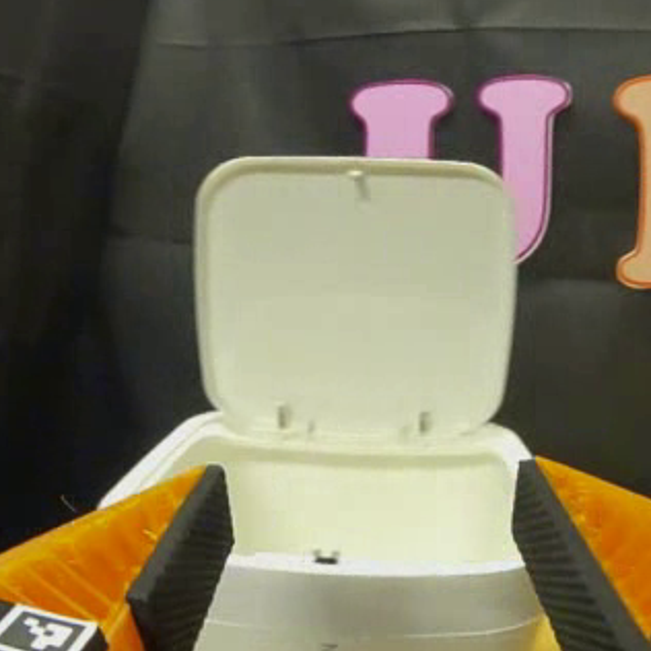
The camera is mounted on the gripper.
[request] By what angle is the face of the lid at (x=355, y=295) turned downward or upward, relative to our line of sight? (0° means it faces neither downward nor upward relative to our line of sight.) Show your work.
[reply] Normal (right, down, forward): [-0.13, 0.35, -0.93]
Result: Down by 18°.
